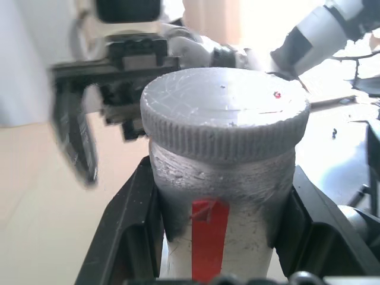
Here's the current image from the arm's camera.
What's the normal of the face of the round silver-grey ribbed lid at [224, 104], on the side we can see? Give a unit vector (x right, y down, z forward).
(0.01, -0.82, -0.58)
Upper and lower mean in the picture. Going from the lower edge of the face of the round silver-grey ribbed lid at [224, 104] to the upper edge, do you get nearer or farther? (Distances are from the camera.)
Farther
